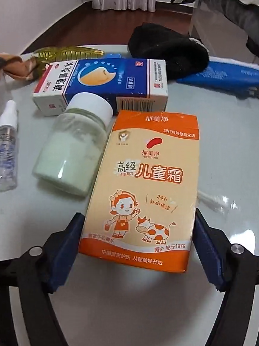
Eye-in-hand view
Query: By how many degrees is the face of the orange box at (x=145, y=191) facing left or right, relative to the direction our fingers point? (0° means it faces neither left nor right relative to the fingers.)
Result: 5° left
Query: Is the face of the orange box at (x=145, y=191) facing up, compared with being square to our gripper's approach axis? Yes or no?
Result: yes
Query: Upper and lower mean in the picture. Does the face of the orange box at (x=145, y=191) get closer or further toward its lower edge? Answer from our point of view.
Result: closer
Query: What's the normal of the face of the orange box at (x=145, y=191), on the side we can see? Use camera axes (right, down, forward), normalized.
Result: x=-0.10, y=-0.39, z=-0.91
